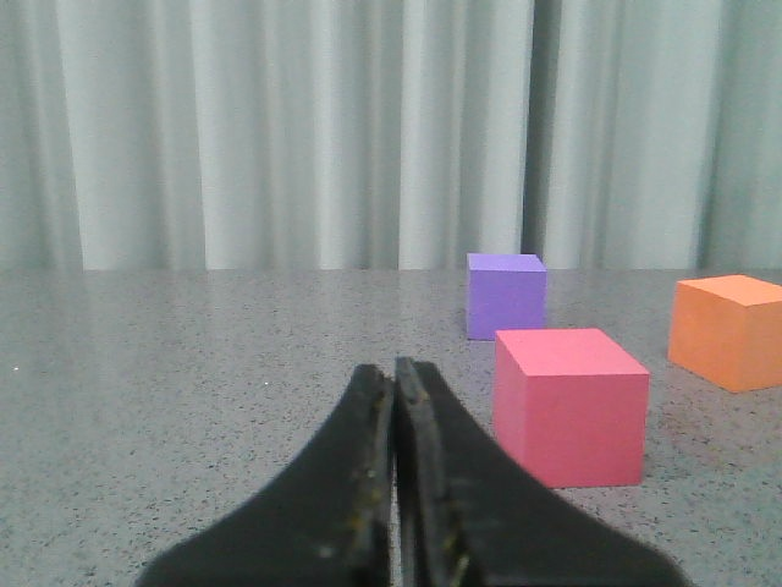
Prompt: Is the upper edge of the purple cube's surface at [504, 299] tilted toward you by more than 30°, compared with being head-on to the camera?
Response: no

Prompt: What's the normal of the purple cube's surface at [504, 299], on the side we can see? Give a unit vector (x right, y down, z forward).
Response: (-0.07, 0.30, -0.95)

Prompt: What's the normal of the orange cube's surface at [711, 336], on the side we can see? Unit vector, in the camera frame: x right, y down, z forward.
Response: (-0.95, 0.11, -0.29)

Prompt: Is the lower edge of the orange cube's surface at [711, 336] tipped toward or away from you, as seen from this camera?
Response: away from me

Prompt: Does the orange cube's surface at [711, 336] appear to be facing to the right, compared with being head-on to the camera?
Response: no

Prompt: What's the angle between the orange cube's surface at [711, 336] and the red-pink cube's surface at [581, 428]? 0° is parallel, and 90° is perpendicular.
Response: 75°

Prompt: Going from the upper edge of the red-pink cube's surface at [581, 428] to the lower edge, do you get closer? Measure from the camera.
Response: no

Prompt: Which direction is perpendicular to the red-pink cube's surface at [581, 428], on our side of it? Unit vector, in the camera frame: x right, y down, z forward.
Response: (0.05, 0.30, -0.95)

